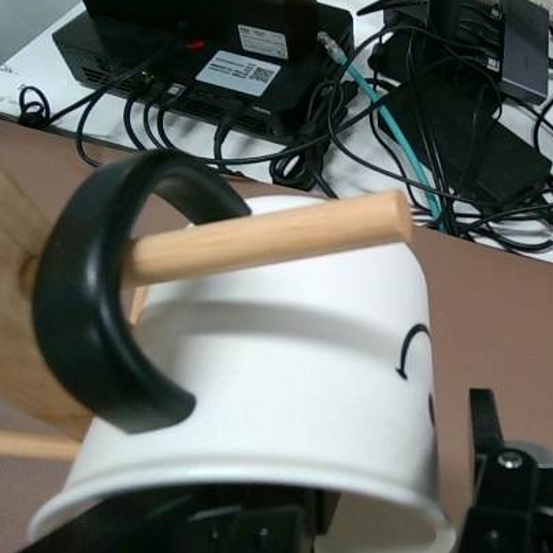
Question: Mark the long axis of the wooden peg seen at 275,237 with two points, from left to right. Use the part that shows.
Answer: 119,267 and 411,212

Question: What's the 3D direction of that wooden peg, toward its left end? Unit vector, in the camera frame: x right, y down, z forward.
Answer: (-0.83, 0.13, 0.54)

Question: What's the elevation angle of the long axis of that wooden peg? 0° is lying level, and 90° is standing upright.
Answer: 24 degrees

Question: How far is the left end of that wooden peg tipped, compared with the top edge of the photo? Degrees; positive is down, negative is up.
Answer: 11

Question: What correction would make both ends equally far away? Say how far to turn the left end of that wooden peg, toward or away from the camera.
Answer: turn it toward the camera by 35 degrees

